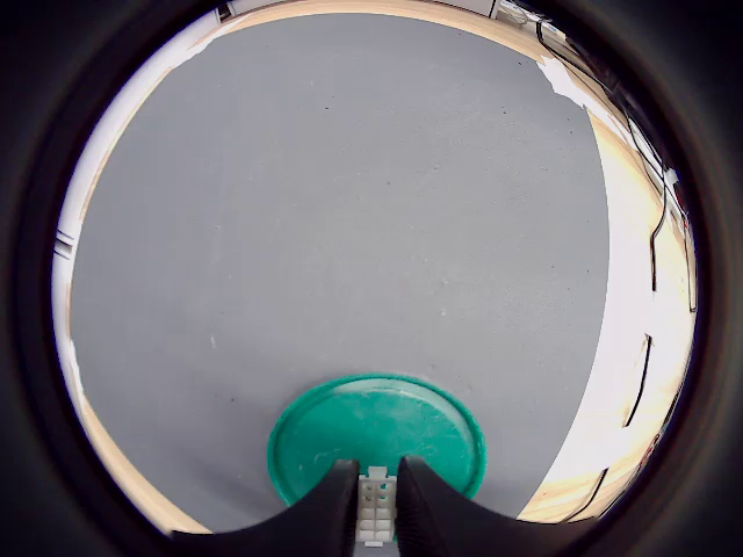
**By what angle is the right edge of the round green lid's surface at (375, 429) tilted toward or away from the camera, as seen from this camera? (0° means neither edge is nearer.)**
0°

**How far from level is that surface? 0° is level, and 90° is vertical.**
1°

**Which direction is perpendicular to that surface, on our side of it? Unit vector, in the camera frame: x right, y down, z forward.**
(-0.01, -0.16, -0.99)

